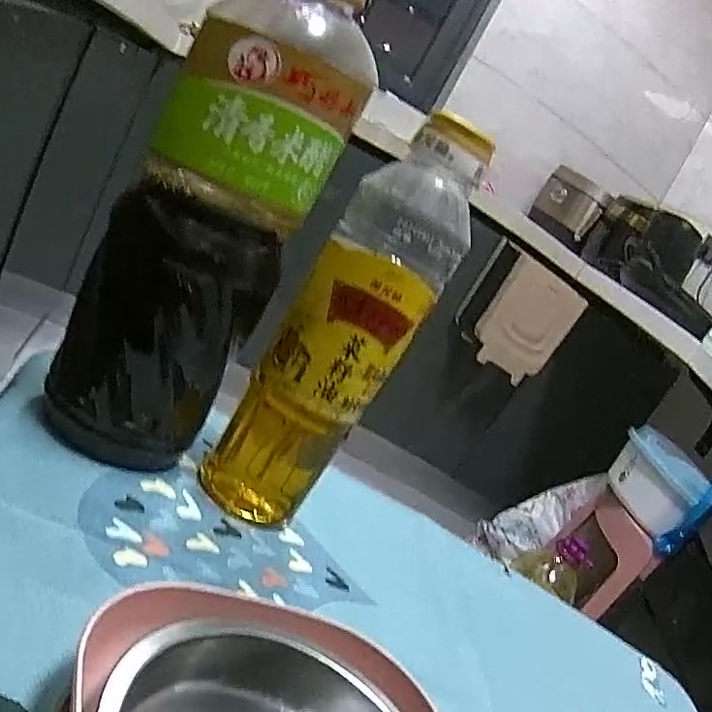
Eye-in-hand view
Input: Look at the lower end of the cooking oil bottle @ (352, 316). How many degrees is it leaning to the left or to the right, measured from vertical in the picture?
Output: 30 degrees left
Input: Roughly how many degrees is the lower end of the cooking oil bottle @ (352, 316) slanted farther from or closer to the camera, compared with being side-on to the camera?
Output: 10 degrees farther
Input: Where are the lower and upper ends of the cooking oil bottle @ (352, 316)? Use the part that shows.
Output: (233, 516) and (464, 120)
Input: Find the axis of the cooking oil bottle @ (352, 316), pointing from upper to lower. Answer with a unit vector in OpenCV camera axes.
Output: [-0.52, 0.83, 0.19]
